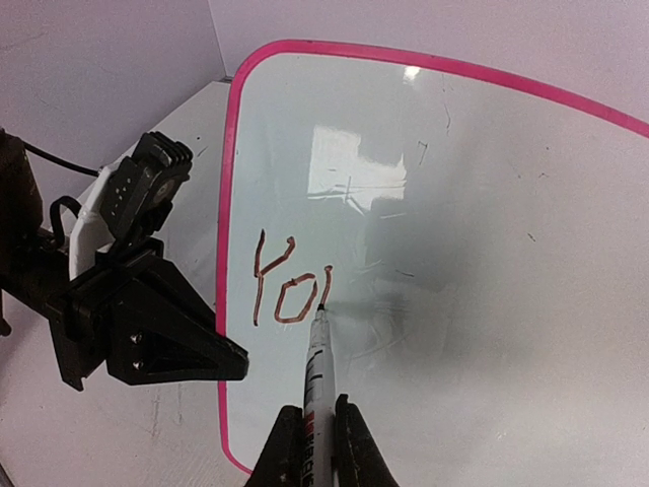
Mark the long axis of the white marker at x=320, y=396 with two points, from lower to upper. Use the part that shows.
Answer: x=319, y=486 and x=321, y=305
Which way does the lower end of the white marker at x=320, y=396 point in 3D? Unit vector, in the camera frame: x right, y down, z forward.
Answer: x=0.01, y=0.18, z=-0.98
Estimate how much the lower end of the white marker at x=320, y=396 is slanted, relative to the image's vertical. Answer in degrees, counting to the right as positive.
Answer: -1
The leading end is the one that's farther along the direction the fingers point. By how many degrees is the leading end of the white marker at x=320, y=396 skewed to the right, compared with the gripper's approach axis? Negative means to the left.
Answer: 1
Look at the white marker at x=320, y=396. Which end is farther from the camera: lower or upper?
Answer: The upper end
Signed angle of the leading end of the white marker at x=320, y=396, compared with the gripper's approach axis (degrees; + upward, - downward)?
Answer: -16
